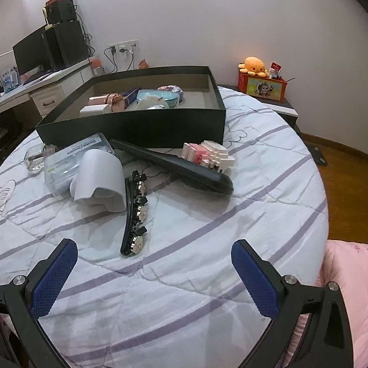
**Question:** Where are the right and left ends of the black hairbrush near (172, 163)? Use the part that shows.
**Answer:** (234, 188) and (109, 141)

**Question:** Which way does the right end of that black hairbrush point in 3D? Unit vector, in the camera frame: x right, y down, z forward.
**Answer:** [0.86, 0.37, -0.34]

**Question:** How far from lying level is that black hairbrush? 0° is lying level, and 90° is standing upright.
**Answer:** 0°

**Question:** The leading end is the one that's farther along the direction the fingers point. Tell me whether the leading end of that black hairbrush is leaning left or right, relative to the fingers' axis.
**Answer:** Left

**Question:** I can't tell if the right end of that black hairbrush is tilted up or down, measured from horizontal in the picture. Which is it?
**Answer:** Down

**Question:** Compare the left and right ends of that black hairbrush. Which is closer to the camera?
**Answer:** Right

